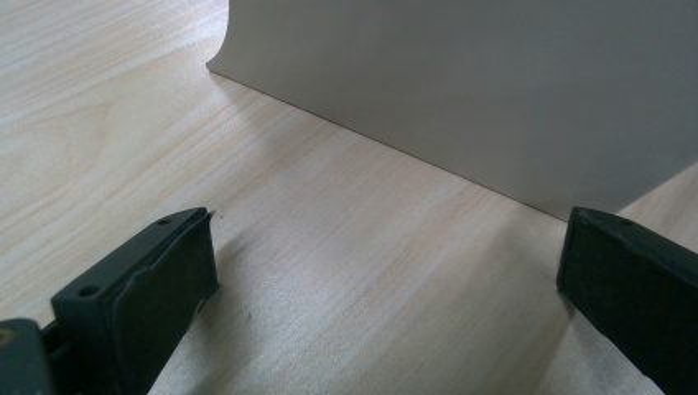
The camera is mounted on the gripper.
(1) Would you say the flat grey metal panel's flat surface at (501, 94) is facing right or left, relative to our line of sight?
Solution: left
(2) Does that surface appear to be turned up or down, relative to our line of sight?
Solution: down
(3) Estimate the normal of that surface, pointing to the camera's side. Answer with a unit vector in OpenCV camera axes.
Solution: x=-0.47, y=0.75, z=-0.45
